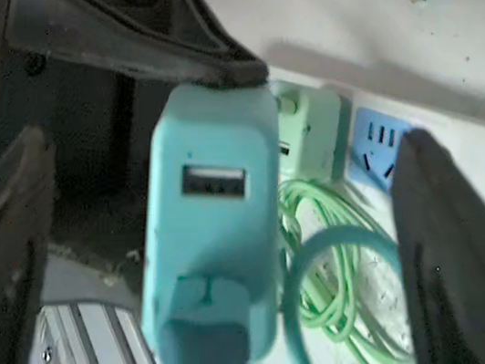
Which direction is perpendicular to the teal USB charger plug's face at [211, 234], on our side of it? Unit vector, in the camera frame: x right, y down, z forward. [-0.03, 0.27, -0.96]
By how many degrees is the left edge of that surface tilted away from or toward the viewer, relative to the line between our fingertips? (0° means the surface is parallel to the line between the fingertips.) away by 4 degrees
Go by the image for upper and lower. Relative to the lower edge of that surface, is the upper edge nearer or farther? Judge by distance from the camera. nearer
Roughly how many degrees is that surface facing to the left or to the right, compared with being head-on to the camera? left by 4 degrees
